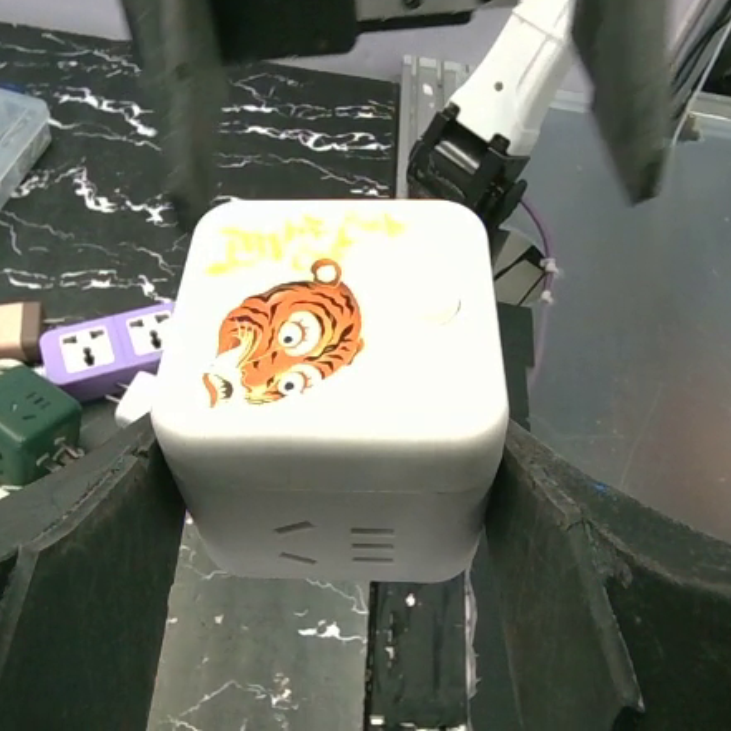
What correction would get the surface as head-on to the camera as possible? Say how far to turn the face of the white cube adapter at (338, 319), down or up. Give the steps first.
Normal (right, down, forward): (-0.03, -0.62, -0.79)
Result: Turn it down by 42°.
